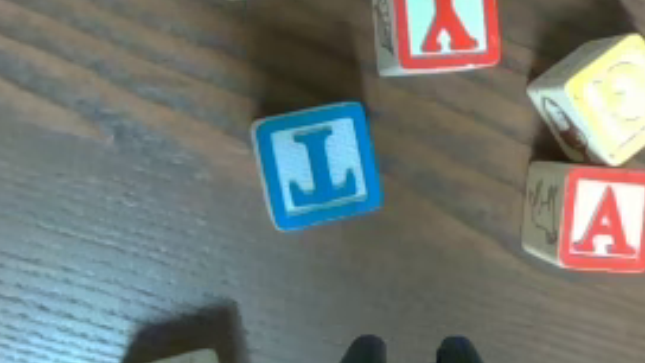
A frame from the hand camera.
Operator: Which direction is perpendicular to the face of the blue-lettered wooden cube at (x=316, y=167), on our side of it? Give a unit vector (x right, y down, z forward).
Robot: x=0.14, y=0.09, z=-0.99
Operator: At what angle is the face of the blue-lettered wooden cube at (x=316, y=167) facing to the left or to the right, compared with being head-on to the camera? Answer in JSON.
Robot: {"direction": "right", "degrees": 8}
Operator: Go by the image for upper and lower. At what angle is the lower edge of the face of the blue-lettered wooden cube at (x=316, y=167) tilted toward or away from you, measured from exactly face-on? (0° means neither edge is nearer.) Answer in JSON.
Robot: {"direction": "away", "degrees": 4}
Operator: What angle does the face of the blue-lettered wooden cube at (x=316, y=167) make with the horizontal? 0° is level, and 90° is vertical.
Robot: 1 deg
